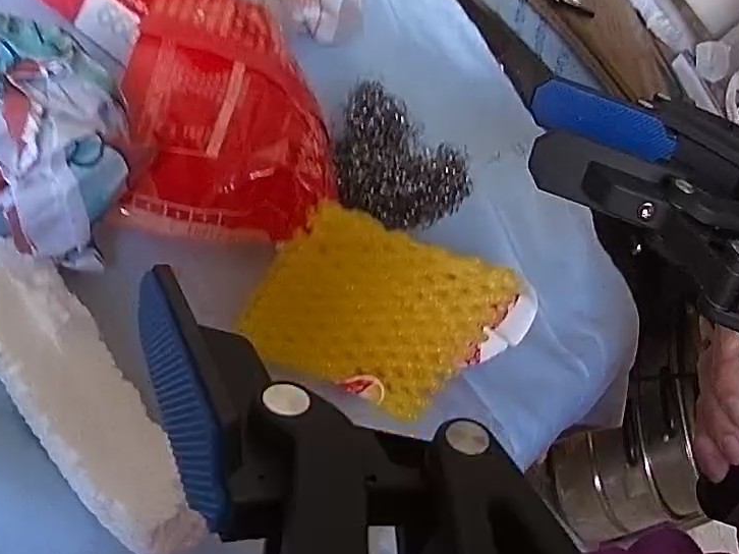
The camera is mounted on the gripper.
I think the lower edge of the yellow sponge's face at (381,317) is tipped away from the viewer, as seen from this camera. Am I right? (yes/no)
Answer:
yes
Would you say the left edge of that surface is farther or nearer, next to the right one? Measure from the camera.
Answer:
nearer
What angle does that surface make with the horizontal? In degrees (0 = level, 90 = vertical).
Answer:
63 degrees
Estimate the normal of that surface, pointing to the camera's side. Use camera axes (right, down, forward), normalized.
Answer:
[0.23, 0.53, -0.82]
